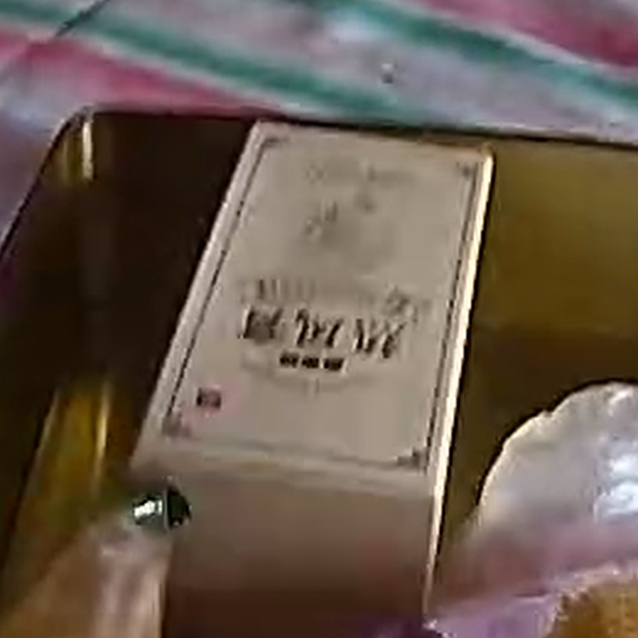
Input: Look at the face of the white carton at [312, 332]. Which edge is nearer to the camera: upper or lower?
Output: The lower edge
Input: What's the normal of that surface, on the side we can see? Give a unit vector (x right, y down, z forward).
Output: [0.03, -0.76, -0.65]
